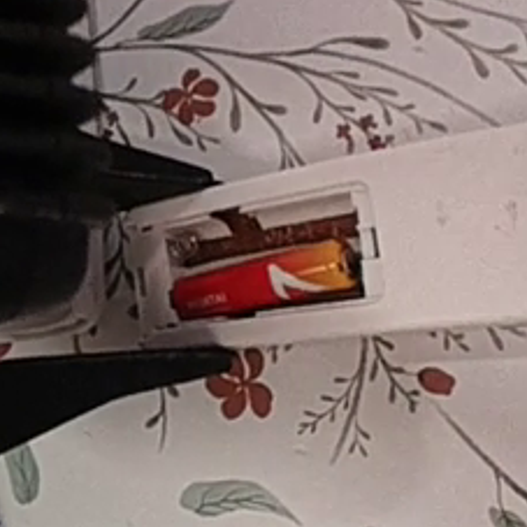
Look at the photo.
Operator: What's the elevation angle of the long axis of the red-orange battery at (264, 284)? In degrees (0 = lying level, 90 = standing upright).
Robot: 6°.
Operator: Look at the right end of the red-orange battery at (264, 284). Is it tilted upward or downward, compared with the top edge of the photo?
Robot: Up.
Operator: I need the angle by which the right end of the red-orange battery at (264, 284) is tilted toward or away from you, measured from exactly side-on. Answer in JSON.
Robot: {"direction": "toward", "degrees": 27}
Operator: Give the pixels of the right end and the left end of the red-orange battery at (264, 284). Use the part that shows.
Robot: (356, 264) and (172, 304)
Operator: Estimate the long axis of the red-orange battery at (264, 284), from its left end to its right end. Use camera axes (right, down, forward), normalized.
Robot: (0.87, -0.22, -0.45)
